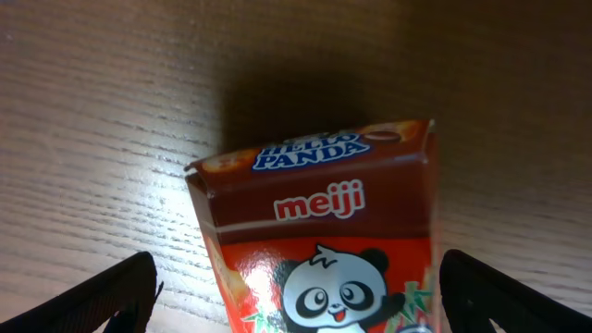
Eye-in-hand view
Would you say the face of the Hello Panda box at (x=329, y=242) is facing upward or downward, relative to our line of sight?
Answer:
Downward.
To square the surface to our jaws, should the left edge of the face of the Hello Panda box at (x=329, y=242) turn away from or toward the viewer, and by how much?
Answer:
0 deg.
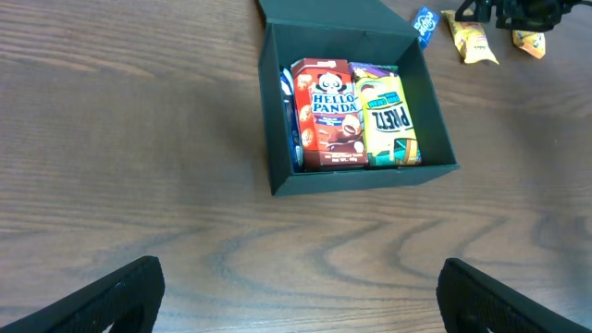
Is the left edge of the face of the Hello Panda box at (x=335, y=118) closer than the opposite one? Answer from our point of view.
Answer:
Yes.
